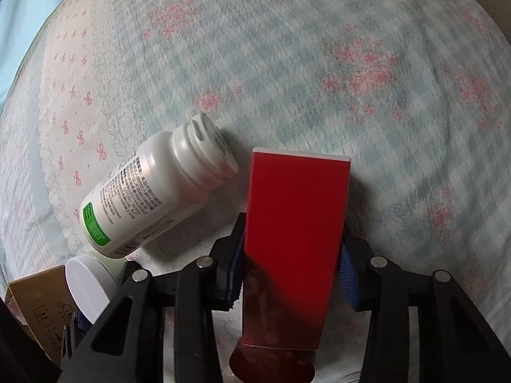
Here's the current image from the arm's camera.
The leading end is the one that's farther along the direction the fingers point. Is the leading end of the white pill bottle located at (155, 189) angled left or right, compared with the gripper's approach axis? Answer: right
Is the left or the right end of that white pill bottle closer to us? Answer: right
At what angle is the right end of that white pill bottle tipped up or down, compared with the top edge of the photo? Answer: 39 degrees up
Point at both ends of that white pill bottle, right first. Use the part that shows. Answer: (224, 138) and (91, 245)
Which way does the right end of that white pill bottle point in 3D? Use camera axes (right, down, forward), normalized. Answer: [0.82, -0.56, -0.07]
